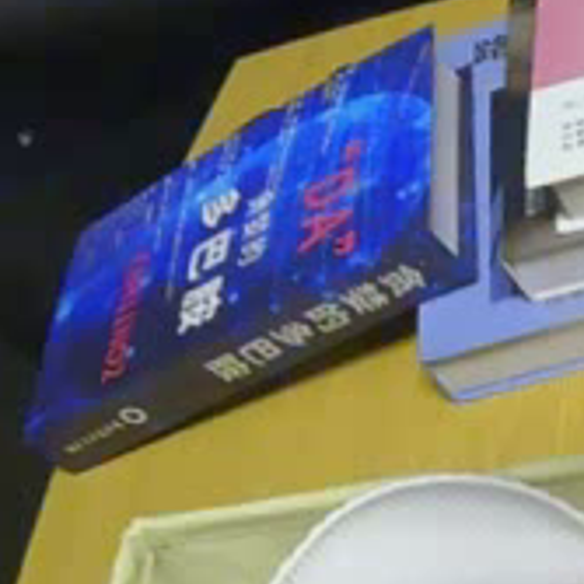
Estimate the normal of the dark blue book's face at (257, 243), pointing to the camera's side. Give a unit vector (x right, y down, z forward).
[-0.65, -0.51, -0.57]
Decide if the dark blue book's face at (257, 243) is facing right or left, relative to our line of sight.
Left.
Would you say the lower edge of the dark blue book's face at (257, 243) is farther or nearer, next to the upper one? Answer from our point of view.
Nearer.
